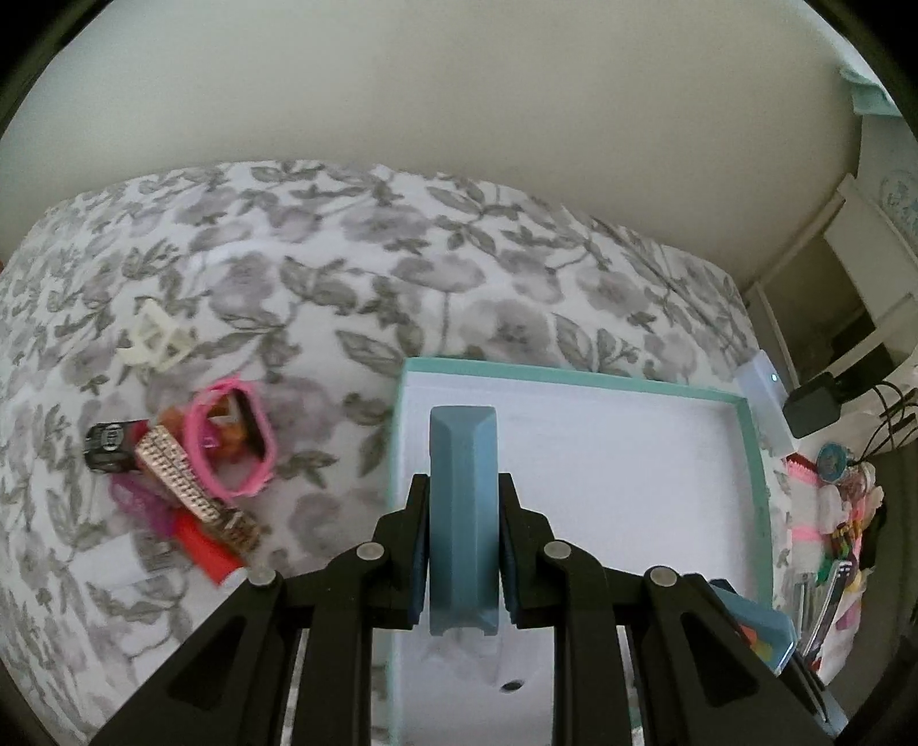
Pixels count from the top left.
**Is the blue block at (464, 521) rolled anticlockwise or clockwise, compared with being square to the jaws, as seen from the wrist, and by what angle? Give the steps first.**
Ends: upper (467, 406); lower (460, 635)
Axis, lower to upper (right, down, forward): x=0.03, y=-0.94, z=0.34
Fingers: x=-0.02, y=-0.21, z=0.98
Result: Clockwise by 2 degrees

